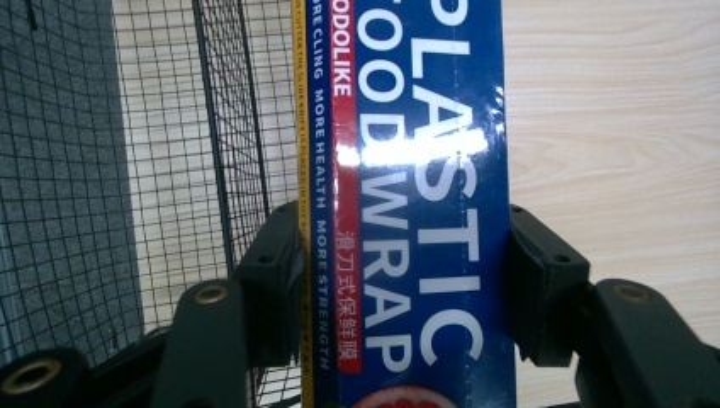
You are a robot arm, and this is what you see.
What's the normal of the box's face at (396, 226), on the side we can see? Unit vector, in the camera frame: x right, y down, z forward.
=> (0.14, -0.08, -0.99)
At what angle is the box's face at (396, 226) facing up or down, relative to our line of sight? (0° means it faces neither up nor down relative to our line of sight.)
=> Up by 1°.
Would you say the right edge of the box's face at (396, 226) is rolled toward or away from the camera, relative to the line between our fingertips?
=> Away.
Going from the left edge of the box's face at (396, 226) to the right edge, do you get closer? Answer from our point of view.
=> Nope.
